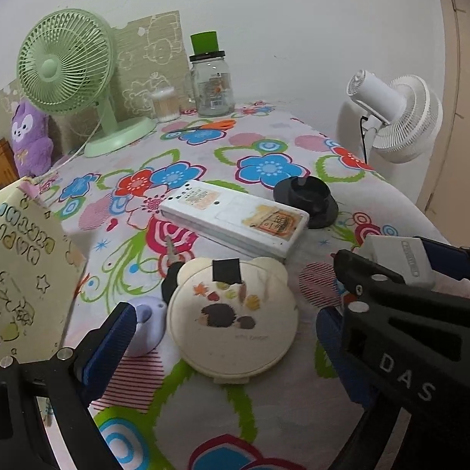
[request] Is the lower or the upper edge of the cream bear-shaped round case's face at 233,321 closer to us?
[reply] the lower edge
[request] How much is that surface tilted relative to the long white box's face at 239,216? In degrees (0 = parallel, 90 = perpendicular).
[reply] 7°
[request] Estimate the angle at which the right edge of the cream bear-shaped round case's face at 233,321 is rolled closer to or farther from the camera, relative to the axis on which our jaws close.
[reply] 4° closer to the camera
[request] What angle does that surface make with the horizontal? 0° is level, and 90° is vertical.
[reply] 6°
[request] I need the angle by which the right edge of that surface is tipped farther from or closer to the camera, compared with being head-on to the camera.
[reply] 1° closer to the camera
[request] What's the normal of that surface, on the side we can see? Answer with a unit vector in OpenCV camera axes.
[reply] x=-0.02, y=-0.67, z=-0.74
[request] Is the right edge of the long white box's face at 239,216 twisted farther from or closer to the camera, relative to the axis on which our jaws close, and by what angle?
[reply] 10° closer to the camera
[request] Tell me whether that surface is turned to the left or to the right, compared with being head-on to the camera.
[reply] to the left
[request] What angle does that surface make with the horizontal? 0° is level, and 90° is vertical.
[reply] 1°
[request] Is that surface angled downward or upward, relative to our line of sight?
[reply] upward
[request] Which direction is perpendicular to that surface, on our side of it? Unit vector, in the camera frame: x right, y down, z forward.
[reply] x=-0.13, y=-0.70, z=-0.70
